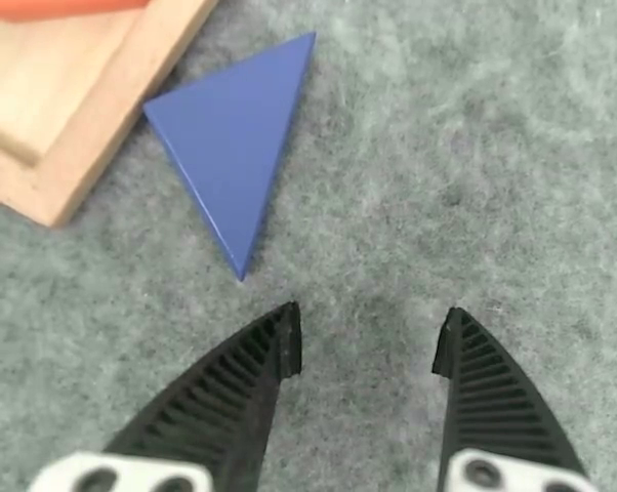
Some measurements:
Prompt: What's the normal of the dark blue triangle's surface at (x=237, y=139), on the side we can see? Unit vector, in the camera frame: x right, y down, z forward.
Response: (0.21, 0.03, -0.98)

